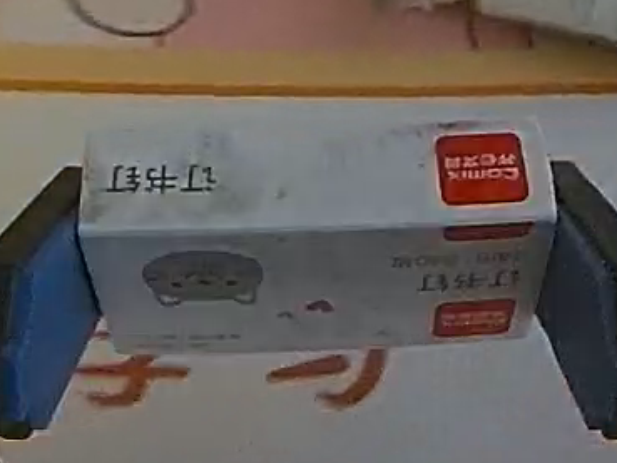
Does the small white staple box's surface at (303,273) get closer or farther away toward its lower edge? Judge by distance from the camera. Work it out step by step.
Normal (right, down, forward): (0.05, 0.75, -0.66)
Result: farther away

